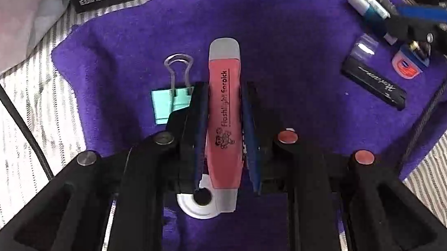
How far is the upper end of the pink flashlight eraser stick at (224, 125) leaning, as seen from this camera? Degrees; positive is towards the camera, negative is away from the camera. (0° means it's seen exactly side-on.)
-3
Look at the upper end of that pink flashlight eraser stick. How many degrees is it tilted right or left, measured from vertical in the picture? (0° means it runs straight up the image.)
left by 1°
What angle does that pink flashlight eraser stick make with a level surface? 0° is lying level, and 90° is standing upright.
11°
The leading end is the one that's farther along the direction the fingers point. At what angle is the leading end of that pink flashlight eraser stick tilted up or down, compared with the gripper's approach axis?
up by 48°
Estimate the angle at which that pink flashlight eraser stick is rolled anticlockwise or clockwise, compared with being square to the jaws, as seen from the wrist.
anticlockwise by 1°
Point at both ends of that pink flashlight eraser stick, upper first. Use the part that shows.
(223, 37) and (226, 211)
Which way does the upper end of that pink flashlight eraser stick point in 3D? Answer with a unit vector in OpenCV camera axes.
[-0.02, -1.00, 0.05]
